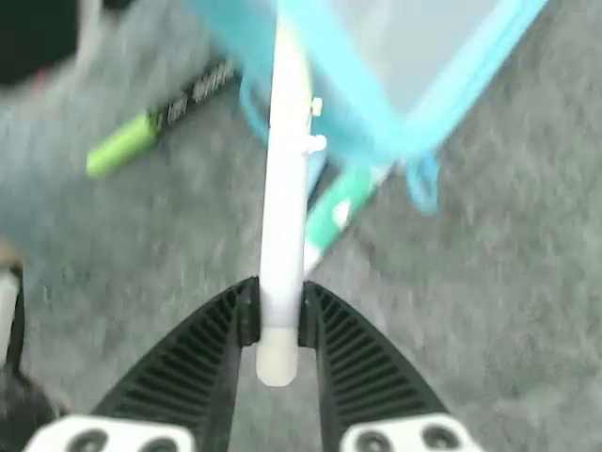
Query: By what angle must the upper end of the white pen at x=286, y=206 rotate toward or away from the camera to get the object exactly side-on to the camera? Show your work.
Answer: Ends: upper x=297, y=19; lower x=275, y=386
Axis, lower to upper (right, down, forward): x=0.06, y=-0.99, z=-0.13
Result: Turn it away from the camera by 6 degrees
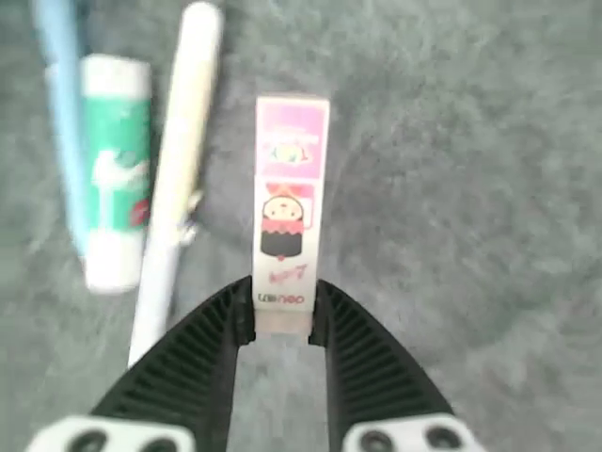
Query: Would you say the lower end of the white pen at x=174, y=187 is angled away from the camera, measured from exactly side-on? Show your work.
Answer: Ends: lower x=143, y=368; upper x=206, y=1
Axis, upper to lower (right, down, forward): x=-0.25, y=0.93, z=0.28
Result: Yes
